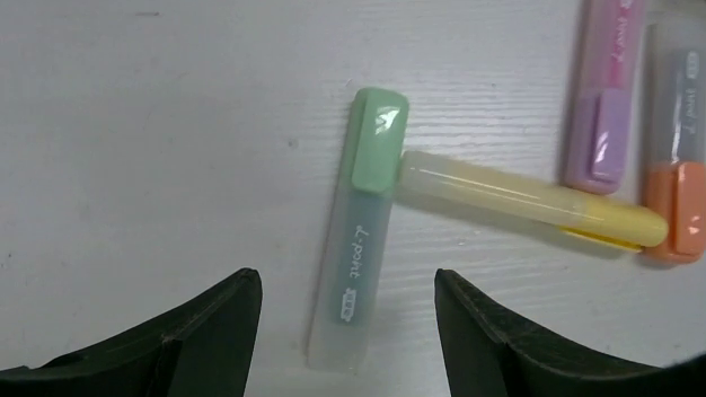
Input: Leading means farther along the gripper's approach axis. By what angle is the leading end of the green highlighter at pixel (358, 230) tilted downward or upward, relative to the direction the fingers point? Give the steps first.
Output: Ends: upper (383, 89); lower (332, 371)
Axis, lower to upper (right, down, forward): [0.18, -0.98, 0.03]
Fingers: [0.01, -0.73, 0.68]
Result: Up by 41°.
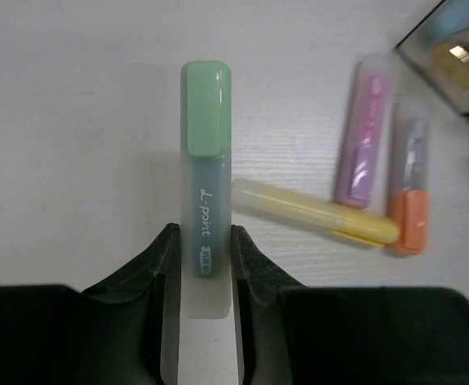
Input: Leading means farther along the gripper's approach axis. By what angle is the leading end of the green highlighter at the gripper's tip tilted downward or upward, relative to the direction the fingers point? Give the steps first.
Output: Ends: upper (207, 61); lower (203, 318)
Axis, lower to upper (right, down, forward): [0.03, -1.00, -0.06]
Fingers: [-0.03, -0.77, 0.64]
Result: Up by 43°.
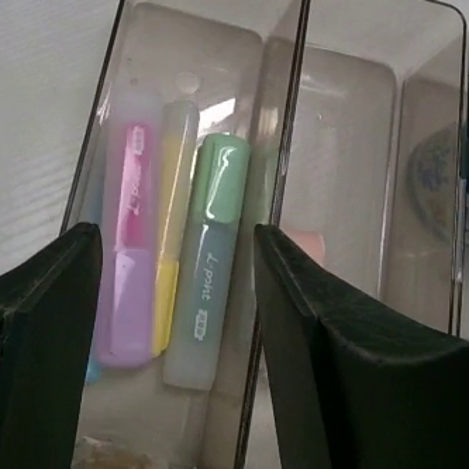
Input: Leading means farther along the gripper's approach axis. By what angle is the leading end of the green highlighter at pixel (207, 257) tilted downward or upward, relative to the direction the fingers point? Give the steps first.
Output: Ends: upper (226, 134); lower (187, 388)
Axis, lower to upper (right, down, forward): [0.15, -0.98, 0.13]
Fingers: [-0.04, -0.84, 0.54]
Result: Up by 26°.
